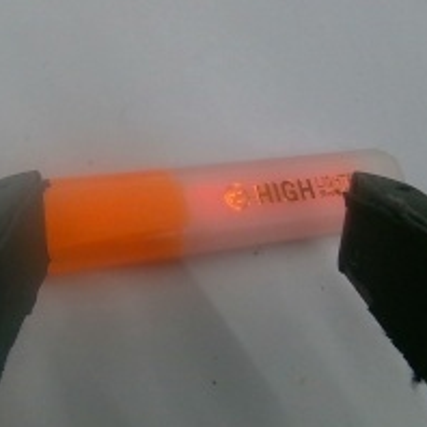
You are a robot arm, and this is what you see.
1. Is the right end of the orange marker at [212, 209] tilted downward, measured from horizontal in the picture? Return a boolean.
false
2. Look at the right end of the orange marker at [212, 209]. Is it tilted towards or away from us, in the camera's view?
away
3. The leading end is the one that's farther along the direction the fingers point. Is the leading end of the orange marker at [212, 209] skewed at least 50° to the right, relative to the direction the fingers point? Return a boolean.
true
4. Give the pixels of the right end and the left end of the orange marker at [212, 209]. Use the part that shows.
[392, 183] and [45, 232]
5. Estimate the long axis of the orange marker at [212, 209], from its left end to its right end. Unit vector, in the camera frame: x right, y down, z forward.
[0.90, -0.13, 0.42]
